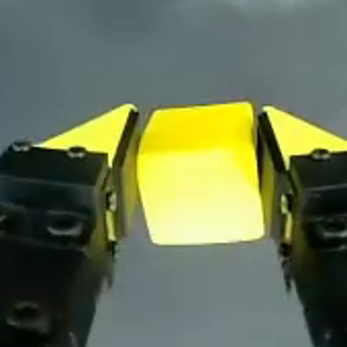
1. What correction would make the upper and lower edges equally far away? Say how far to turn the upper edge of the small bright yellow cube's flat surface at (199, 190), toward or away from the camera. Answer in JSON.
{"turn": "away", "degrees": 29}
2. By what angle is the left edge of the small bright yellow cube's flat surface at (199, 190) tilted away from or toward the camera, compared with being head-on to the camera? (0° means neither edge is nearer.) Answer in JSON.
{"direction": "away", "degrees": 4}
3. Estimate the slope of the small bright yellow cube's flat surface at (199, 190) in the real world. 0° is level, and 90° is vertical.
6 deg
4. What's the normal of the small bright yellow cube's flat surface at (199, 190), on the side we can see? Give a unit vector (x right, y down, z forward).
x=-0.11, y=0.45, z=-0.88
